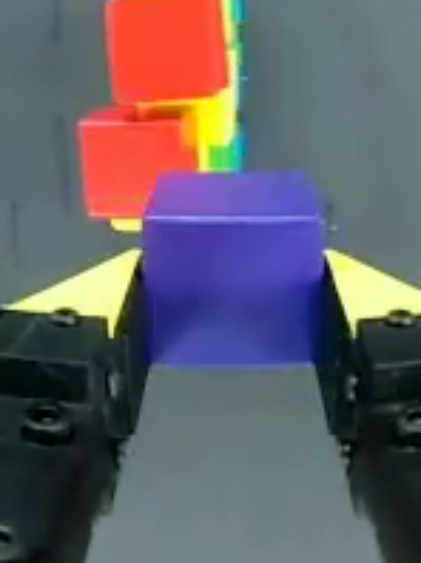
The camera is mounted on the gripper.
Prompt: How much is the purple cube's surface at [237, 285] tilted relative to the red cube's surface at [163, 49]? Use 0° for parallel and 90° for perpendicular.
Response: 11°

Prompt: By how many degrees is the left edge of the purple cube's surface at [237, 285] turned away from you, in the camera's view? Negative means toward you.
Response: 0

